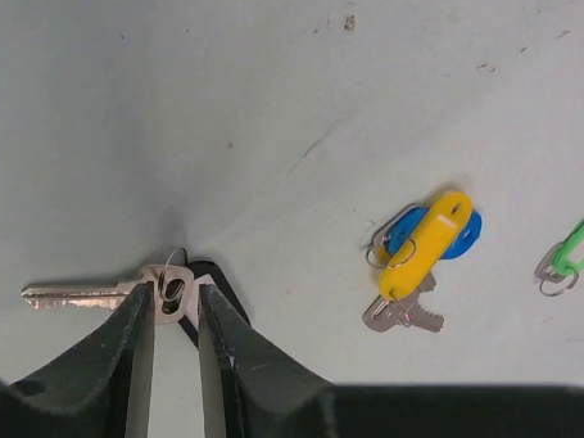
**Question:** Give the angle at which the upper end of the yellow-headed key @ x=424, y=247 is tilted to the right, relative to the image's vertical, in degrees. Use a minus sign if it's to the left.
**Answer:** 38

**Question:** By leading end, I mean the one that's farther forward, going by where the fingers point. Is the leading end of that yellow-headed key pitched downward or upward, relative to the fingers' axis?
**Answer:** Up.

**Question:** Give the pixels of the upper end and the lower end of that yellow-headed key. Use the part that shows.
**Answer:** x=465, y=194 and x=385, y=298

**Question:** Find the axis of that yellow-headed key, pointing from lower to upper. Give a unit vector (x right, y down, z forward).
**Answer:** [0.55, -0.83, -0.11]

